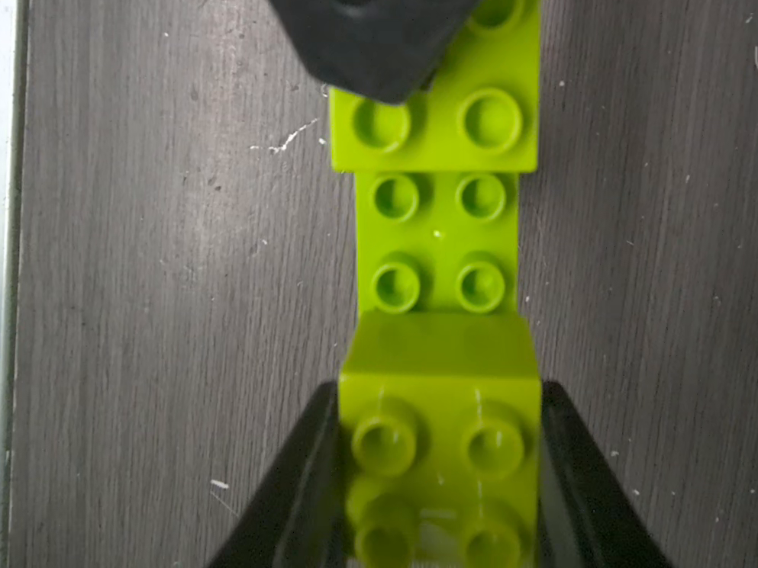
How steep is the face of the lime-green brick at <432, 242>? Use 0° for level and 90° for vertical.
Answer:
3°.
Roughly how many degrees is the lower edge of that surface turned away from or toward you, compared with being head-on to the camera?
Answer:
Away from me by 22°.
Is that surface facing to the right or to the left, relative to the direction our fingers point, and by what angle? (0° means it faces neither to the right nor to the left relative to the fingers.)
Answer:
0°.
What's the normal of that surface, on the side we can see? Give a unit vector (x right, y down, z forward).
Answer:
(-0.13, 0.43, -0.89)
